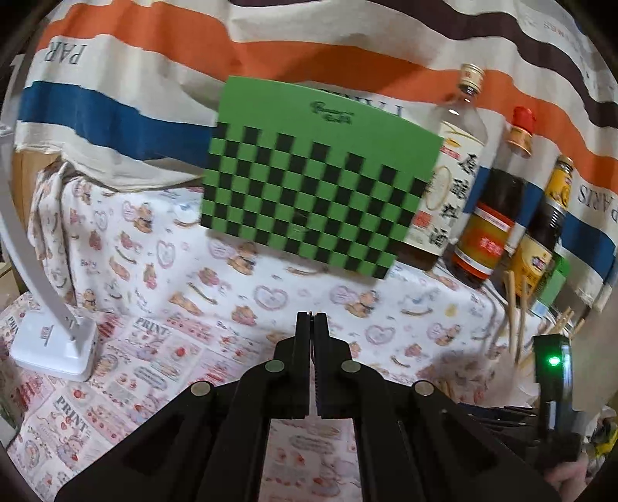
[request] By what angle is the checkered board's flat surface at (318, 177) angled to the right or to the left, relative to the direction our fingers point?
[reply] to the left by 6°
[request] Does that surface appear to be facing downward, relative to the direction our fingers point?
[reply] yes
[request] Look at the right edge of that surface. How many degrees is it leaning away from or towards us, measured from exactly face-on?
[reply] towards us by 3°
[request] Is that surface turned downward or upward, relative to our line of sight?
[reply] downward
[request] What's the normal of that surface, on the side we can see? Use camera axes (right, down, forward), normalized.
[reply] [-0.09, 0.44, -0.90]
